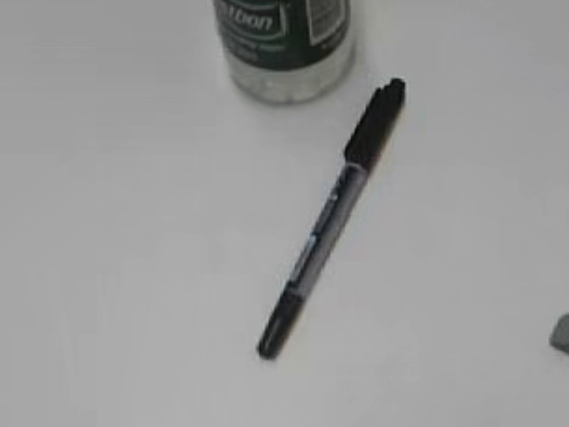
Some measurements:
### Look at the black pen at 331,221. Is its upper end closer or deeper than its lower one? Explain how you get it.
Ends: upper 399,78; lower 266,359
Axis, lower to upper (right, down, forward): x=0.41, y=-0.81, z=0.42
Result: deeper

